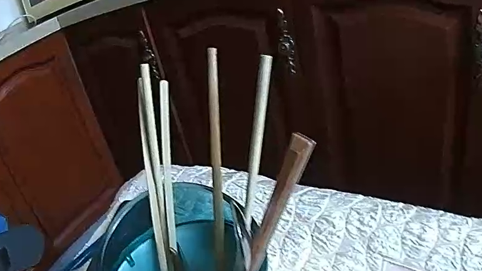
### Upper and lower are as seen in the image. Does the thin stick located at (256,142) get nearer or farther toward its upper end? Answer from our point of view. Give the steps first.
Ends: upper (267,54); lower (246,231)
Axis, lower to upper (right, down, forward): x=0.10, y=-0.96, z=-0.27
Result: nearer

